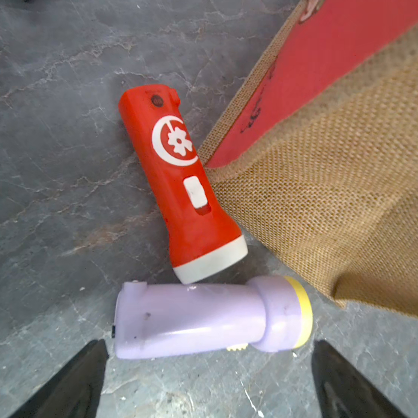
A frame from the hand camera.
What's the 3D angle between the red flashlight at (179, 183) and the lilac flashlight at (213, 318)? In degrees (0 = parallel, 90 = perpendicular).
66 degrees

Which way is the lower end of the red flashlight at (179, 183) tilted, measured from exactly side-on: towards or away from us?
towards

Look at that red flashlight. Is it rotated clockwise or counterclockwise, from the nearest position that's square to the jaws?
CCW

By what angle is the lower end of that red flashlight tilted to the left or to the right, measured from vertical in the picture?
right by 22 degrees

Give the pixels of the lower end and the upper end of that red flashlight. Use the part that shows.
(215, 273) and (140, 85)

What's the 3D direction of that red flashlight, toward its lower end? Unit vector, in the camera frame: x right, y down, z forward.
x=0.40, y=0.91, z=-0.09

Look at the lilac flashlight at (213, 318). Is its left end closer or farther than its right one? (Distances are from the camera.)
closer

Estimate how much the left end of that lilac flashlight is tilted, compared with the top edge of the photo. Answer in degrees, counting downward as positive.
4

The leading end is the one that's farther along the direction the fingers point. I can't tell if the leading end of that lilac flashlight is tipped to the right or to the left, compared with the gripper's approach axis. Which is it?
right

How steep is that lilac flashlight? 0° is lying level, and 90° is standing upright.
4 degrees

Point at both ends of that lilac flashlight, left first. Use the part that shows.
(114, 326) and (311, 311)

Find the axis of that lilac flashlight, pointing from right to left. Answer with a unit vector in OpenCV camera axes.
x=-0.93, y=-0.08, z=-0.36

